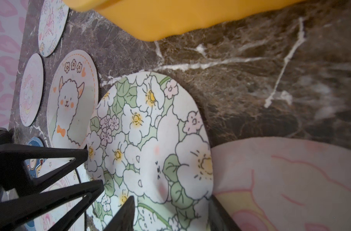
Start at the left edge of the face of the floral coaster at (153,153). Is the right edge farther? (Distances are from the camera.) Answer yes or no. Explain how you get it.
Normal (right, down, forward): (-0.48, -0.09, -0.87)
Result: No
